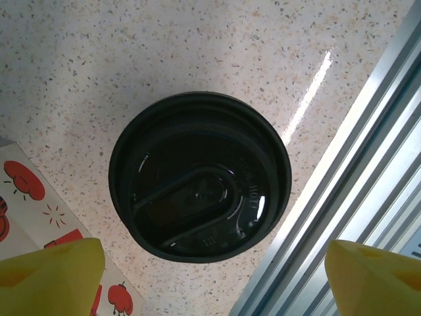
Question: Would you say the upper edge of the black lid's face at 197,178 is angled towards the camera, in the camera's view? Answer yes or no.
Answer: yes

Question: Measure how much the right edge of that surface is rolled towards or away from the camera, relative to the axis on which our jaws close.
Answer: 3° away

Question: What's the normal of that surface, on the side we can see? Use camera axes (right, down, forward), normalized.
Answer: x=0.03, y=0.28, z=-0.96

